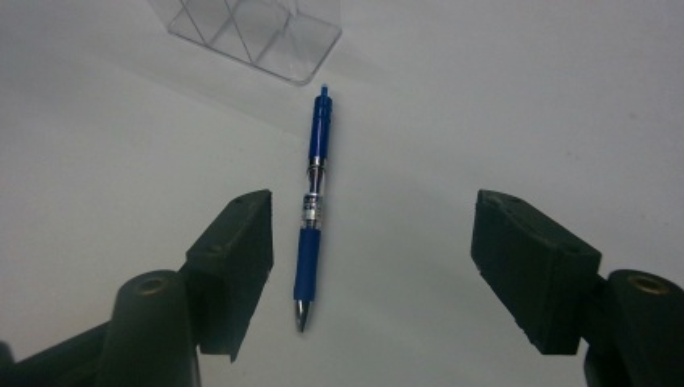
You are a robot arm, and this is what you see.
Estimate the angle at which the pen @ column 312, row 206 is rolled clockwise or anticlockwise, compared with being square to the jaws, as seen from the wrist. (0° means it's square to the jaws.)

5° clockwise

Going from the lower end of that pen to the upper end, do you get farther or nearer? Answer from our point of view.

farther

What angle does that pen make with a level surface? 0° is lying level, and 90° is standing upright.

2°

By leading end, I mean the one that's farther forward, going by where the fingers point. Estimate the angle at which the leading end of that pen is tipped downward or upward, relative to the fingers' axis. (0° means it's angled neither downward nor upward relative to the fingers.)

54° up

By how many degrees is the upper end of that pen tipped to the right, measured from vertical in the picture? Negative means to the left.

6

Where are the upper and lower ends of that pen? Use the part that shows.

column 324, row 84 and column 300, row 331

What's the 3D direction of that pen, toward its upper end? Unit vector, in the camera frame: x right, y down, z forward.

(0.07, -0.95, 0.31)

